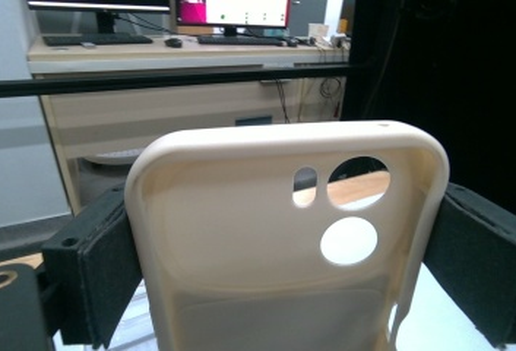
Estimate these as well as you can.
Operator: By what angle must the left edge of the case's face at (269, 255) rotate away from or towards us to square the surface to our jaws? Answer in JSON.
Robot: {"turn": "away", "degrees": 6}
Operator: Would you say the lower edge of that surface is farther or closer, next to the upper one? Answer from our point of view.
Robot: Farther.
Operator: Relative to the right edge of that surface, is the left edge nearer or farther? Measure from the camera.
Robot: Nearer.
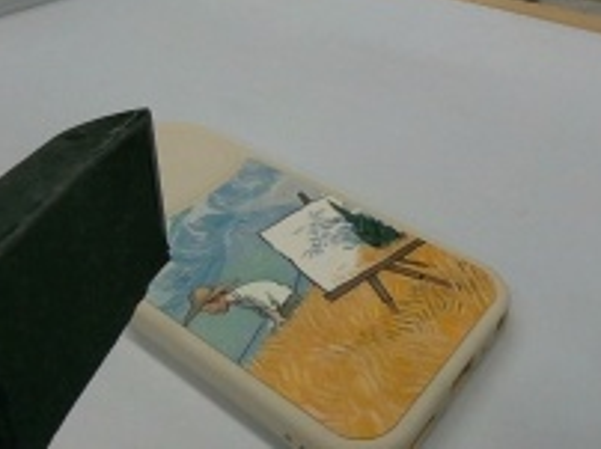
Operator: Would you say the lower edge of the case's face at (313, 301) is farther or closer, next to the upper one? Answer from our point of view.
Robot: Closer.
